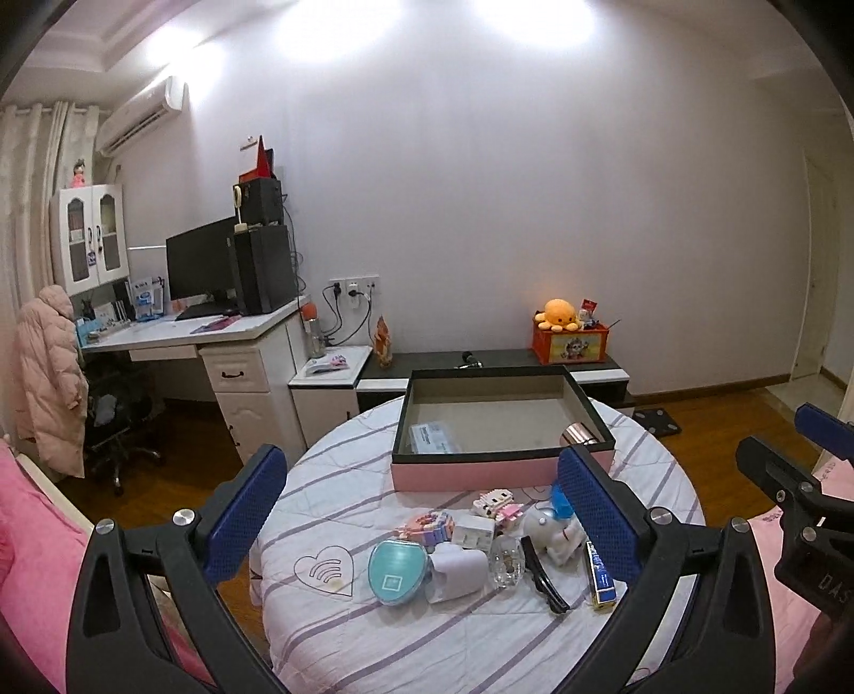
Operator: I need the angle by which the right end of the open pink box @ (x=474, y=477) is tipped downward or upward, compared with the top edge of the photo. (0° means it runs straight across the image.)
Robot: Up by 3°
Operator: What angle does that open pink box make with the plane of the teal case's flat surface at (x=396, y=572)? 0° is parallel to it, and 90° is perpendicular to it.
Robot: 0°
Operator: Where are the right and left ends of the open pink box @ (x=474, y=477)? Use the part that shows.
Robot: (x=557, y=469) and (x=391, y=479)
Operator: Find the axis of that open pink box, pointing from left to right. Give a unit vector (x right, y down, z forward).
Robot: [1.00, -0.06, -0.08]
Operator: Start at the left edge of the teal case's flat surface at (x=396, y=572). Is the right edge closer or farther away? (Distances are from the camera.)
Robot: Closer
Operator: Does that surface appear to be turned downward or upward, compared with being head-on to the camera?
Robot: Up
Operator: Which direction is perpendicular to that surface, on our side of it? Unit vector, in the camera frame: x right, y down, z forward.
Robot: [-0.08, -0.90, -0.43]
